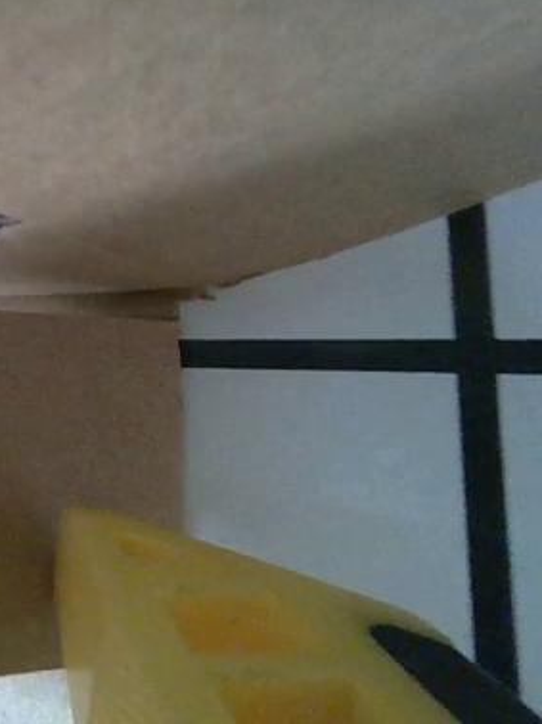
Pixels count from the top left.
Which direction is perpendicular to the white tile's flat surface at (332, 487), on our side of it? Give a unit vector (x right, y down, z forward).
x=-0.18, y=-0.04, z=-0.98
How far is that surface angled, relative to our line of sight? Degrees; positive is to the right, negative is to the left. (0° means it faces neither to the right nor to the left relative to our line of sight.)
-7
